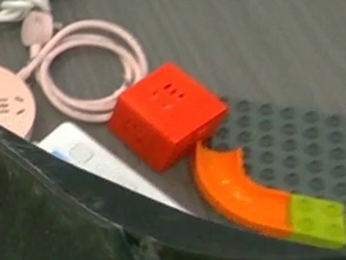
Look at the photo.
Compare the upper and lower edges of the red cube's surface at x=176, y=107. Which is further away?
The upper edge.
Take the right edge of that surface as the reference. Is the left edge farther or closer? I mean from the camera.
Closer.
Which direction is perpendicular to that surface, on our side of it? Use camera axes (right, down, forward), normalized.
[0.23, -0.50, -0.83]
